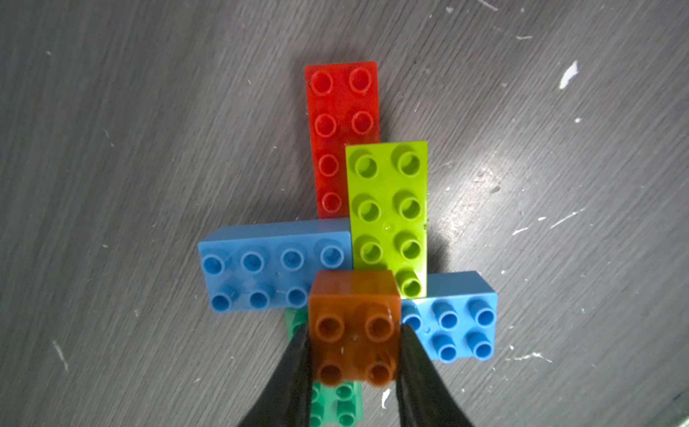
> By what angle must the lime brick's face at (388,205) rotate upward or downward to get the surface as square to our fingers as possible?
Turn it 14° downward.
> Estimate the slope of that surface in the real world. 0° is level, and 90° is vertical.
2°.
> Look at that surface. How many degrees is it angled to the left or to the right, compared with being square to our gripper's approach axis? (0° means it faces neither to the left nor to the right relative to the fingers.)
1° to the left.
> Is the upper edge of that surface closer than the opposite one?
Yes.
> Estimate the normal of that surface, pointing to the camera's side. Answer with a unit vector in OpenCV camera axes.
[-0.04, 0.26, -0.96]
